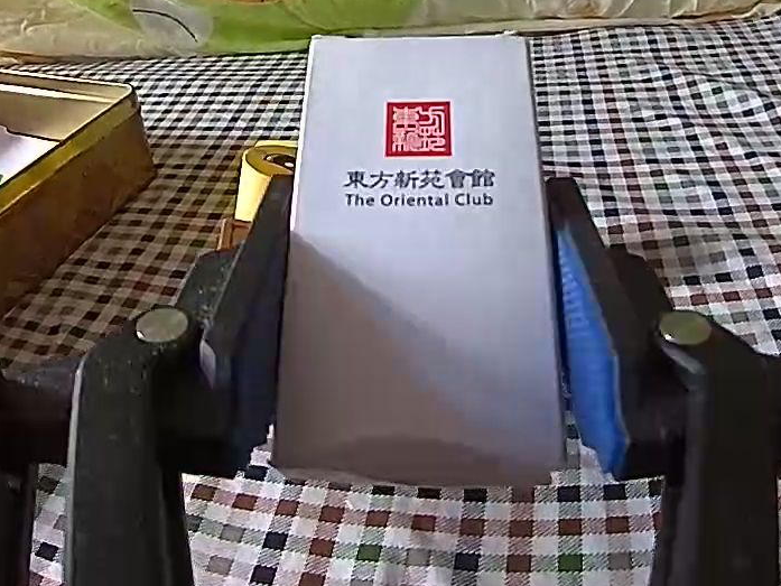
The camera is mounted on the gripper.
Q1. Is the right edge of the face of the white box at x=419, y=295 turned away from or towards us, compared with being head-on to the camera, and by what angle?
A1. Towards by 3 deg.

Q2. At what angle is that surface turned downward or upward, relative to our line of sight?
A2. Up by 16 deg.

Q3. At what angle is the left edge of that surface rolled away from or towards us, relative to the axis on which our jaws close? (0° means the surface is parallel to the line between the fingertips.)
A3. Away by 3 deg.

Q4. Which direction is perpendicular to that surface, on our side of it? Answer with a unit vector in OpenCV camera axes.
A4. (-0.09, -0.27, -0.96)

